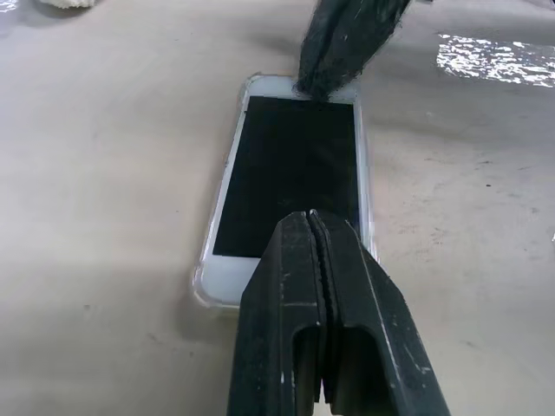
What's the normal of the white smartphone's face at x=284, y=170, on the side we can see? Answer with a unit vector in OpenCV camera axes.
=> [0.01, -0.56, -0.83]
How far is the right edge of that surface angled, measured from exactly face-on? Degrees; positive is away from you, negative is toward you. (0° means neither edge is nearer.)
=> 2
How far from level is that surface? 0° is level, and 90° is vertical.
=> 1°
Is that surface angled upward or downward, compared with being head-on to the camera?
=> up
